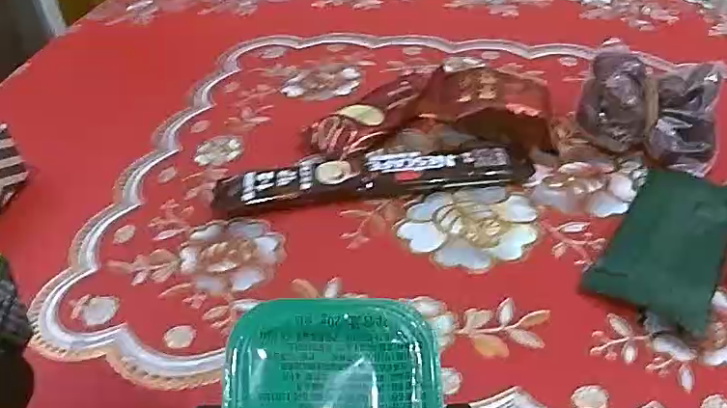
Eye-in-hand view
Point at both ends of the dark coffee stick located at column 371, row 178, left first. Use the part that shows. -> column 211, row 200 and column 531, row 160
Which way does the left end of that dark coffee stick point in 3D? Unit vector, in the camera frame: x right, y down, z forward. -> [-0.99, 0.13, -0.01]
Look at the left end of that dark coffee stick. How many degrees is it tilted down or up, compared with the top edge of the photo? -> 7 degrees down
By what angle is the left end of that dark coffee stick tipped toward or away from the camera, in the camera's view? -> 2 degrees toward
